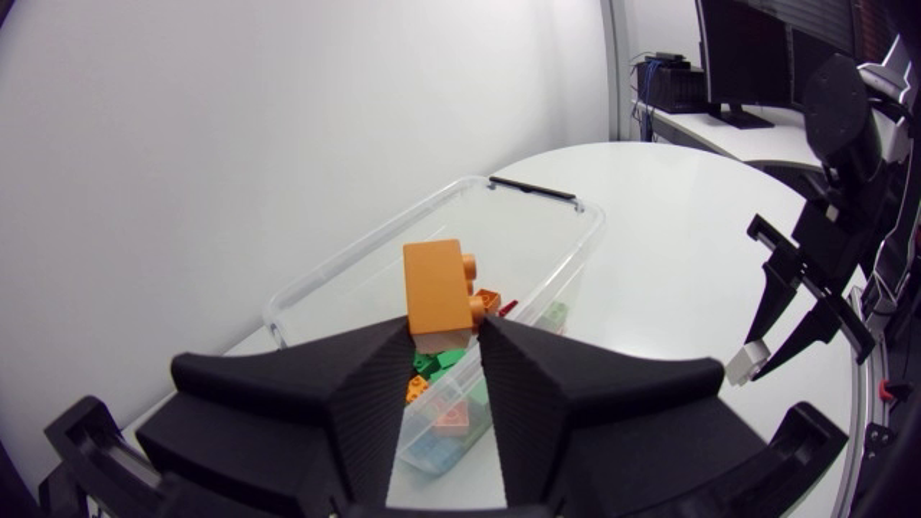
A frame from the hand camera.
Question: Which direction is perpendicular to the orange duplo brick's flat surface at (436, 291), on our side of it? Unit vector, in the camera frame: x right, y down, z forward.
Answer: (0.03, -0.42, -0.91)

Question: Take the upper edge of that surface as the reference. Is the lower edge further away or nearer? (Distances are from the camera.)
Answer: nearer

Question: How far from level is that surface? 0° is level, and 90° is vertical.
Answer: 30 degrees

